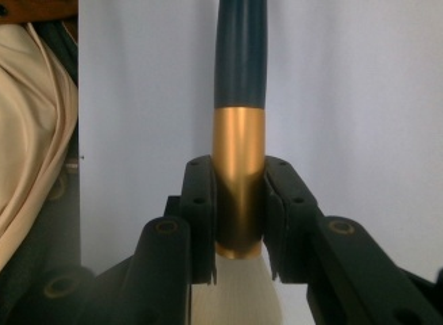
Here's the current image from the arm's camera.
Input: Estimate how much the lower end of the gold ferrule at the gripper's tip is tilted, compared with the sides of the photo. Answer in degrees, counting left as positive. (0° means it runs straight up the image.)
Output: 1
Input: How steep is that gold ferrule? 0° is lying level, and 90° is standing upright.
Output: 7°
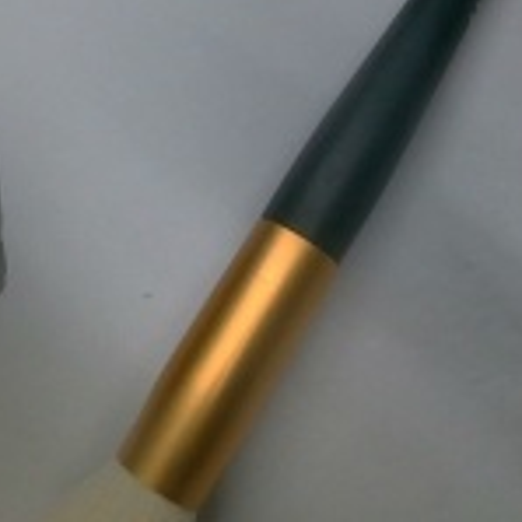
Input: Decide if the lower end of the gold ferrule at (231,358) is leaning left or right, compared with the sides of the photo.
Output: left
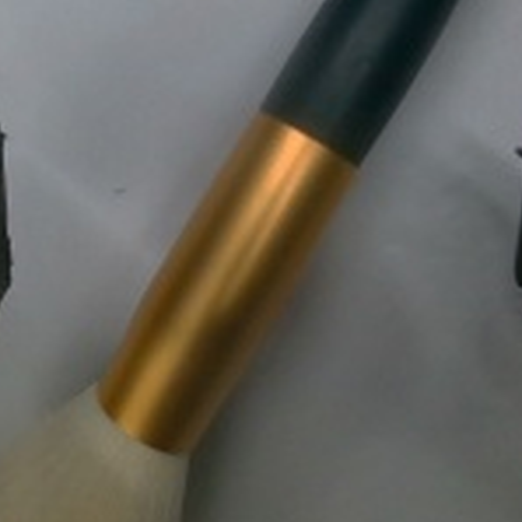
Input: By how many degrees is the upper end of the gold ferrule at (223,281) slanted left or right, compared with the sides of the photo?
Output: right by 30°
